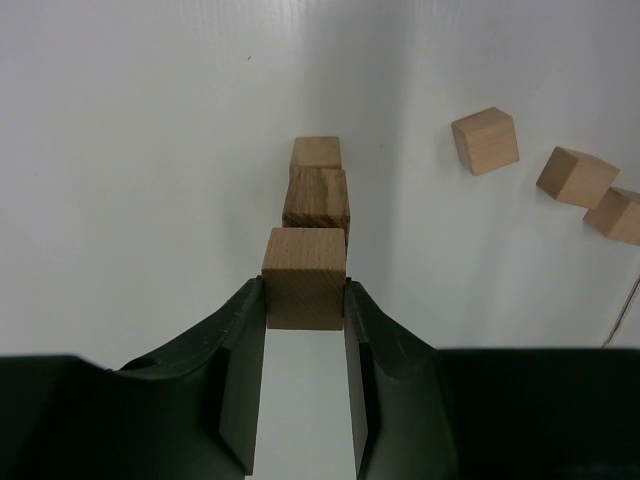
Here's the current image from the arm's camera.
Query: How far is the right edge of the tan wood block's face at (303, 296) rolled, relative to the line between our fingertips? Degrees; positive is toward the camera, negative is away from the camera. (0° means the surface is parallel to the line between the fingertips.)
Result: 1
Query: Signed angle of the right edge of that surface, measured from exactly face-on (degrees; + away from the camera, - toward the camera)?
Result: -3
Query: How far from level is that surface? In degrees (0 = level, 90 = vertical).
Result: 2°.
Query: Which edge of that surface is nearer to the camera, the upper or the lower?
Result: Upper.
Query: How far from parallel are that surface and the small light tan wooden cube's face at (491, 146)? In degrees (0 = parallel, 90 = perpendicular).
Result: 2°.
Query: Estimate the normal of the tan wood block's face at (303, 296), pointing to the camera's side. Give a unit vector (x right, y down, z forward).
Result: x=-0.01, y=0.47, z=-0.88
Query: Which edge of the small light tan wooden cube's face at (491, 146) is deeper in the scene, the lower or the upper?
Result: Lower.
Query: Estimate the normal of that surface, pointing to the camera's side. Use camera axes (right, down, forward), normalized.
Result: x=-0.04, y=0.49, z=-0.87
